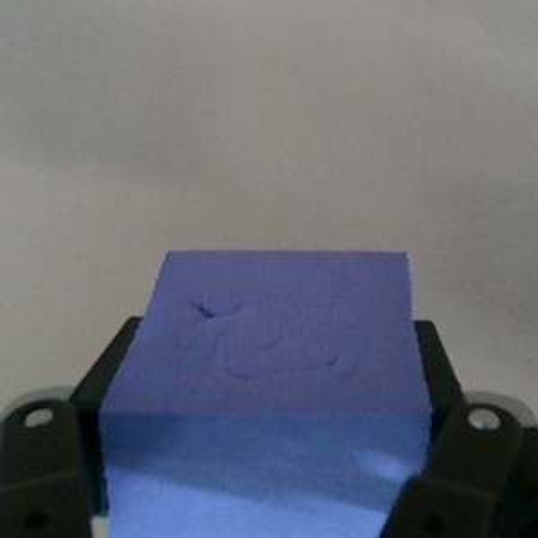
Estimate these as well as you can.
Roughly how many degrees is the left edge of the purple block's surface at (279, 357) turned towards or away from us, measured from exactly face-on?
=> 0°
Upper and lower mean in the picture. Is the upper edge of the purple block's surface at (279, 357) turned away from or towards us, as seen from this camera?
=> away
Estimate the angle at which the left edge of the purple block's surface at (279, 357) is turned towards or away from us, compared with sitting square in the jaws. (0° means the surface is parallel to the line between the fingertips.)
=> 3° towards
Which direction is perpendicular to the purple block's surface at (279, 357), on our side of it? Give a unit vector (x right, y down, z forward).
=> (-0.01, -0.86, -0.50)
